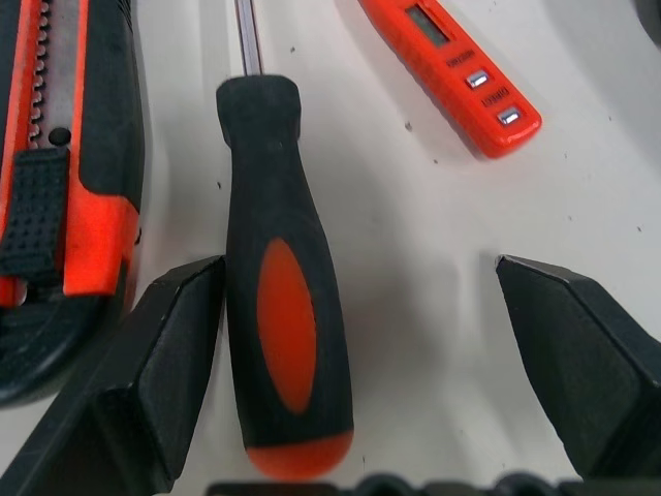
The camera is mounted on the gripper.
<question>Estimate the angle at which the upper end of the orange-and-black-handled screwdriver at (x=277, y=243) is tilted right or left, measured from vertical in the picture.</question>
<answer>left by 7°</answer>
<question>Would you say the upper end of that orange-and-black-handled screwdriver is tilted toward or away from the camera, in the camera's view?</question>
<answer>away from the camera</answer>
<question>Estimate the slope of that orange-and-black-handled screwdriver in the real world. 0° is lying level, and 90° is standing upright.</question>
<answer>5°</answer>
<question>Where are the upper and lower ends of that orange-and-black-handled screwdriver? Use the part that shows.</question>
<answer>(x=247, y=0) and (x=308, y=478)</answer>
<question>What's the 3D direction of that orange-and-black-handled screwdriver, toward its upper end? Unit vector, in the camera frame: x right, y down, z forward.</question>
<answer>[-0.16, -0.92, 0.36]</answer>
